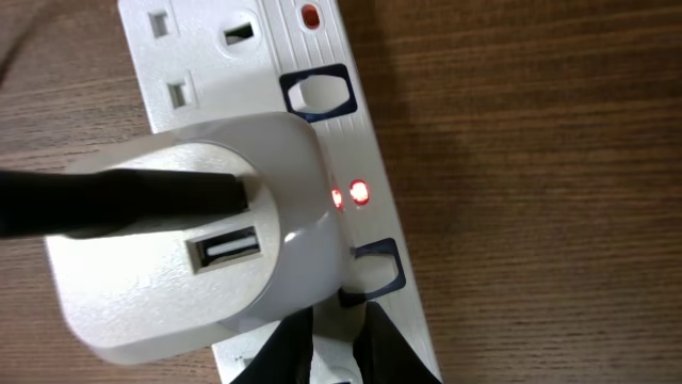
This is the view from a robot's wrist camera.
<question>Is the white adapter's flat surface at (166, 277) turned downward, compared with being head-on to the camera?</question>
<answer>Yes</answer>
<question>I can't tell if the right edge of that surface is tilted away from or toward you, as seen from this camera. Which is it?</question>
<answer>Toward me</answer>
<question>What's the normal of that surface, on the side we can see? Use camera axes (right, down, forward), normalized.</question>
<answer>x=-0.08, y=0.09, z=-0.99</answer>
